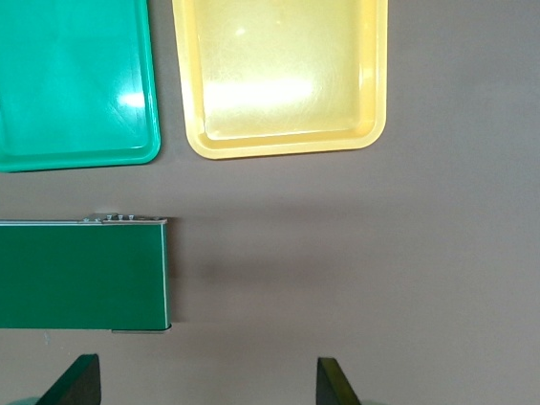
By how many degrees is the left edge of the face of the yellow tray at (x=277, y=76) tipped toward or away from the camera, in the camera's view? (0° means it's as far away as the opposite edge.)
5° toward the camera
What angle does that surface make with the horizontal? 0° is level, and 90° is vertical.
1°
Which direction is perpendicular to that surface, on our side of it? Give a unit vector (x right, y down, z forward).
(0.07, 0.16, -0.98)
